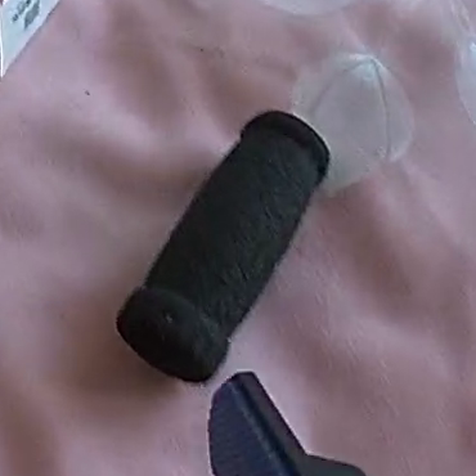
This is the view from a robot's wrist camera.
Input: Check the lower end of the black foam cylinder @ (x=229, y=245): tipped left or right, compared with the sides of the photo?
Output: left
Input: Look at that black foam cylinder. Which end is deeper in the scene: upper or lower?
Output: upper
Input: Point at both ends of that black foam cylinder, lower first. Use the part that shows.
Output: (x=157, y=371) and (x=296, y=116)
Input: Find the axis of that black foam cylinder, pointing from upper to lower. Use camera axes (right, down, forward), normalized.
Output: (-0.43, 0.78, -0.46)
